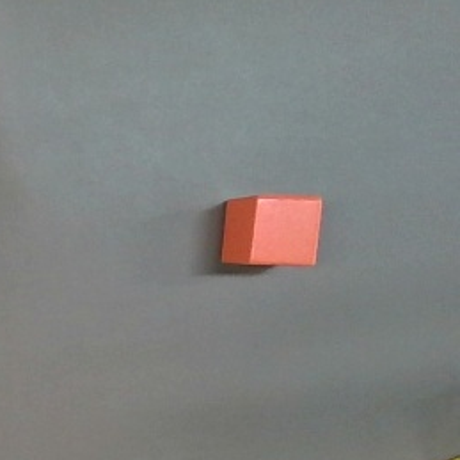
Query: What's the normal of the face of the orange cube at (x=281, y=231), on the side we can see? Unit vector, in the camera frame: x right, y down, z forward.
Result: x=0.41, y=-0.07, z=-0.91
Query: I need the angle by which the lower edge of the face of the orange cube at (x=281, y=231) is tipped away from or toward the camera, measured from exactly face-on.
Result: toward by 4 degrees
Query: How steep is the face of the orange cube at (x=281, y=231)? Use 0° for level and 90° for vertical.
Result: 4 degrees
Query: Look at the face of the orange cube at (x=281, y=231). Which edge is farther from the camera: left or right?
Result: right
